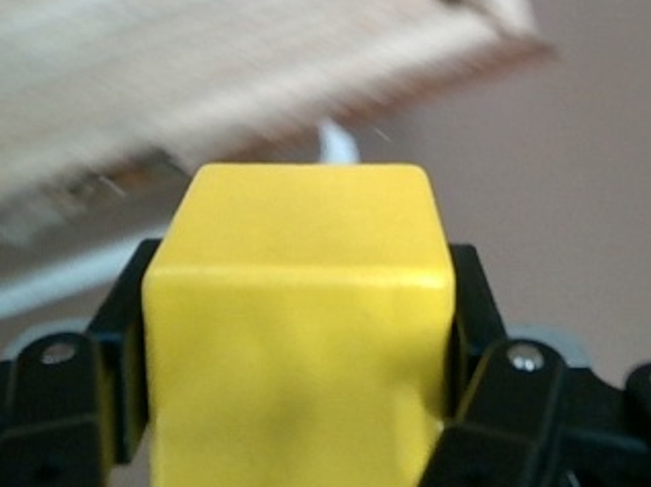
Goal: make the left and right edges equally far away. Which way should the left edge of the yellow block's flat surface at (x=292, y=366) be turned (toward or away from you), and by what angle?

turn it 3° toward me

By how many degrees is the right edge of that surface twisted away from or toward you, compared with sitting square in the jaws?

1° away from me

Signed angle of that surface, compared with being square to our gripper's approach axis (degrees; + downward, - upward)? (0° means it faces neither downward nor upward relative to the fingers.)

1

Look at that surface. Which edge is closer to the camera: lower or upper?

the upper edge

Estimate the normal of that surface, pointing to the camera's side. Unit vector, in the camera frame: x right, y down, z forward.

(-0.02, 0.41, -0.91)

